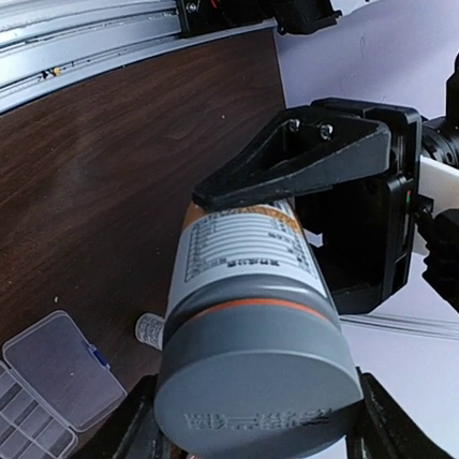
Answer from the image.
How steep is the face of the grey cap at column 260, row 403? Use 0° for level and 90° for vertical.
61 degrees
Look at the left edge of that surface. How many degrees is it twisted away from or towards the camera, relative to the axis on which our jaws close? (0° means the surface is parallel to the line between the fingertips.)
1 degree towards the camera
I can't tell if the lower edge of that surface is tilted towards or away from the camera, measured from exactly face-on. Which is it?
away from the camera
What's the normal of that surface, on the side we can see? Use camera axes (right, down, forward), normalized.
[-0.05, 0.39, -0.92]
